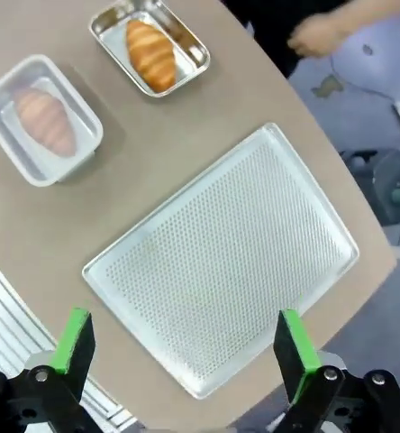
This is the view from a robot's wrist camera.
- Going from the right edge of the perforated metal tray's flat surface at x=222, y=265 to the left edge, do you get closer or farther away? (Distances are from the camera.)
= closer
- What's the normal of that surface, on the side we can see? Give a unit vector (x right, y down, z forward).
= (0.20, -0.01, -0.98)
